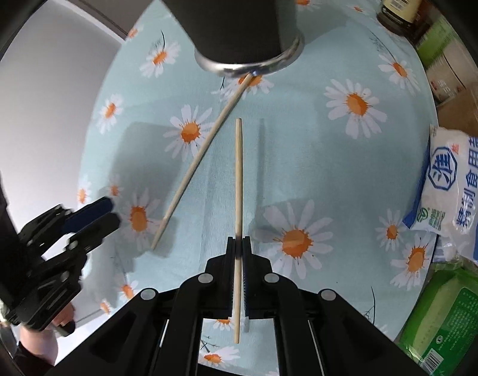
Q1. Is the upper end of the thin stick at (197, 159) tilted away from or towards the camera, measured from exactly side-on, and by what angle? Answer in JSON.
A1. {"direction": "towards", "degrees": 6}

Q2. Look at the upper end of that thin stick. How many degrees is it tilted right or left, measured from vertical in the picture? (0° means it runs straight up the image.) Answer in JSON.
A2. {"direction": "right", "degrees": 30}

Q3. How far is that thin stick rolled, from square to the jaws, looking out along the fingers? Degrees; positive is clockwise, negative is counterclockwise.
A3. 31

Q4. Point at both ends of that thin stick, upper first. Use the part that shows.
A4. (251, 74) and (152, 249)

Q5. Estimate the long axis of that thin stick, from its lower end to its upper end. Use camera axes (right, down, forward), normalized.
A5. [0.51, -0.85, -0.10]

